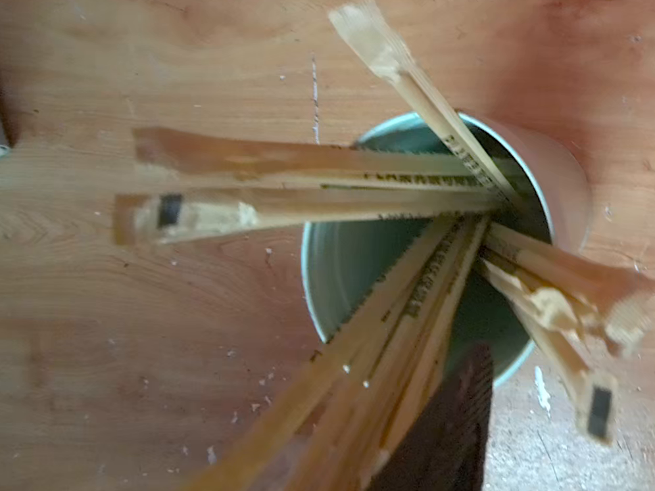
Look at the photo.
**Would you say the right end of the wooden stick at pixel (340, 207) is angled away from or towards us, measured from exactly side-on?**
away from us

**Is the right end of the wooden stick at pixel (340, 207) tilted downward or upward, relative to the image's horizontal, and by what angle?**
2 deg upward

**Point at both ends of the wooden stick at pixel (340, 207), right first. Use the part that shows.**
(500, 200) and (114, 215)

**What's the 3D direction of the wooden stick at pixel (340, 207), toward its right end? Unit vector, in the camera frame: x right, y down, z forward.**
(0.90, -0.04, 0.44)

